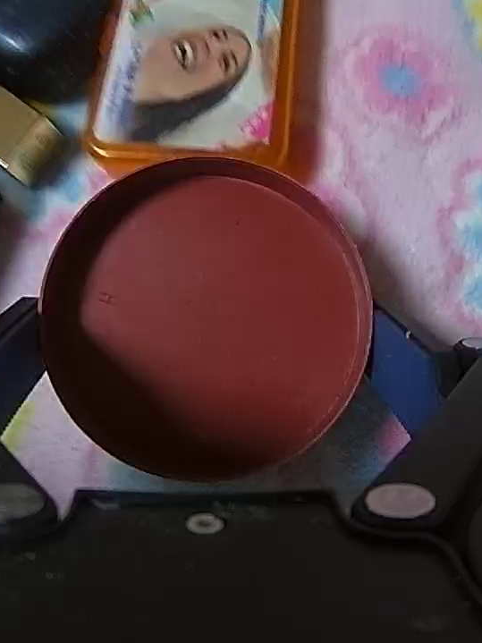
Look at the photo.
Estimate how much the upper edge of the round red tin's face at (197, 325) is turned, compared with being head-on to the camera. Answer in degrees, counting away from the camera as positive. 5
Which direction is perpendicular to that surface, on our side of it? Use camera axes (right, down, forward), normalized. [0.02, -0.09, -1.00]
